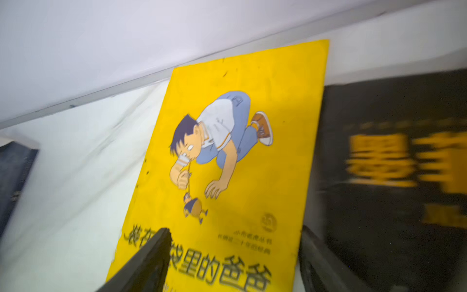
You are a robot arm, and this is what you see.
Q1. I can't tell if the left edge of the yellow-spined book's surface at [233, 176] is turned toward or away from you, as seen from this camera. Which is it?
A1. Away

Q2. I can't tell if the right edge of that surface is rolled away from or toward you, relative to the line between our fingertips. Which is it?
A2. Toward

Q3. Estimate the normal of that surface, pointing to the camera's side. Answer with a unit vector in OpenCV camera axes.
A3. x=-0.42, y=-0.24, z=-0.88

